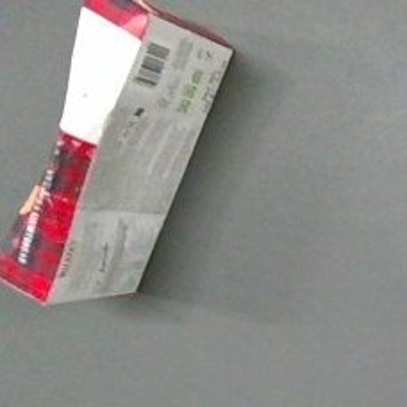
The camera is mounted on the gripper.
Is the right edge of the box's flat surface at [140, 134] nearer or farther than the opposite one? Farther.
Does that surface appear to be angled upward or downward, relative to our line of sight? Downward.
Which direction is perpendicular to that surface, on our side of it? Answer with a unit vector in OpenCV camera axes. x=0.74, y=0.50, z=-0.46
